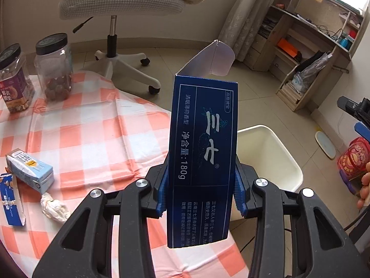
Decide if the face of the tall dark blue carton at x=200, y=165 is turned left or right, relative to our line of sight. right
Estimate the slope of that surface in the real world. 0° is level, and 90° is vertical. 38 degrees
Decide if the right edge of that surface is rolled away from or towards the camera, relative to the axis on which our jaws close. away
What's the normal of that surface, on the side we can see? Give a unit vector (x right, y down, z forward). [0.07, 0.05, -1.00]
